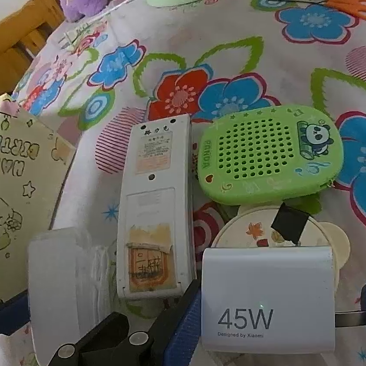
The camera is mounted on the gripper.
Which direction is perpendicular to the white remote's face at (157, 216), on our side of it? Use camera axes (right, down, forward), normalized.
(-0.28, -0.48, -0.83)

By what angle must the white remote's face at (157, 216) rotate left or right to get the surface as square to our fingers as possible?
Turn it 4° left.

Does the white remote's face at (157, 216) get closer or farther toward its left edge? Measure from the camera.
Farther.

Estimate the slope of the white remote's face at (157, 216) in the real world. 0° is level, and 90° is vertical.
8°.

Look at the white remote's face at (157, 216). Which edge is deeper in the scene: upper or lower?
The upper edge.

